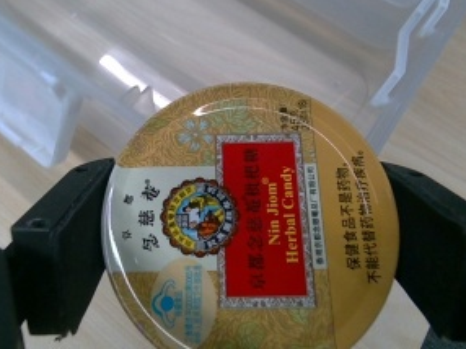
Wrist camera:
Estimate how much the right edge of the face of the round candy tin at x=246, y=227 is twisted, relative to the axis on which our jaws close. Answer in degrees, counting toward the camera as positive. 0
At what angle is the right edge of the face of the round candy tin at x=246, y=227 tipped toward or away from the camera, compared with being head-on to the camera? 7° away
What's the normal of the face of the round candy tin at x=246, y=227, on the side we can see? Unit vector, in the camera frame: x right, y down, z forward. [0.08, -0.23, -0.97]
